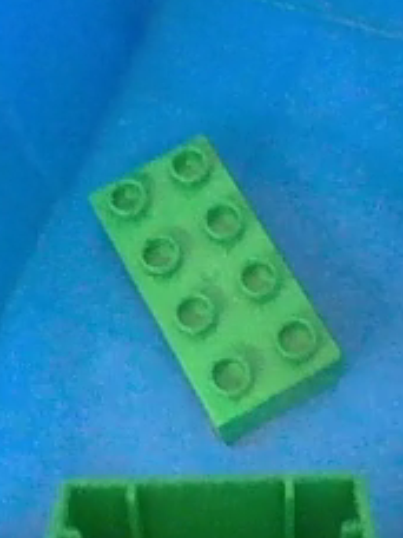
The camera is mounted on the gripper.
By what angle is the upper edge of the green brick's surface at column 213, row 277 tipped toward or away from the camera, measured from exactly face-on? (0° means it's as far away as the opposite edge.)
20° away
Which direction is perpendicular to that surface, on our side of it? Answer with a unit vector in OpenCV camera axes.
[-0.11, -0.35, -0.93]
